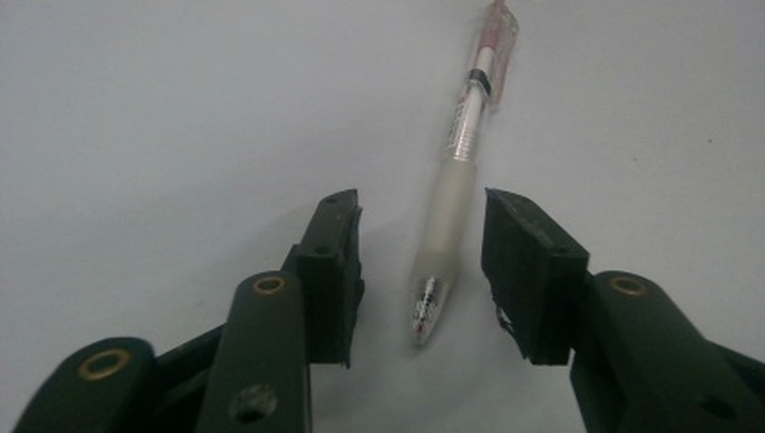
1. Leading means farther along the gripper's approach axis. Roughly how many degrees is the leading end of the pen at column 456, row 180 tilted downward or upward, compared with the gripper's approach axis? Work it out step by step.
Ends: upper column 502, row 0; lower column 413, row 342
Axis, lower to upper (right, down, forward): [0.30, -0.84, 0.45]
Fingers: [0.00, -0.32, 0.95]
Result: upward by 43°
